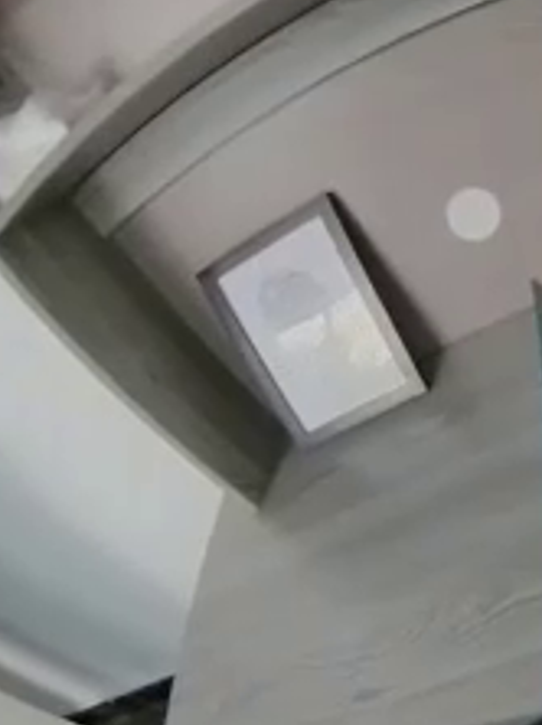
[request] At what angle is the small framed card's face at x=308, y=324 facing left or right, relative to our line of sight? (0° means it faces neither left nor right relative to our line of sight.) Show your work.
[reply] Normal (right, down, forward): x=-0.43, y=0.26, z=-0.87
Result: left by 22°
